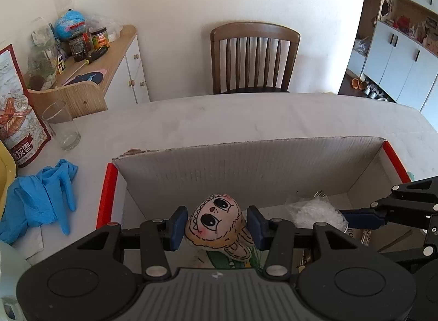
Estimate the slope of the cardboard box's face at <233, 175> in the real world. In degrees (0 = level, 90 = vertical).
85°.
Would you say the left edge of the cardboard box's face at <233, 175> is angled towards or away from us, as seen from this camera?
Towards us.
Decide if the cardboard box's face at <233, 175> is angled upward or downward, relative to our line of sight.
Downward.
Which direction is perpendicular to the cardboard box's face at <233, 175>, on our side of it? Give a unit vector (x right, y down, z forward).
(0.13, 0.70, -0.70)
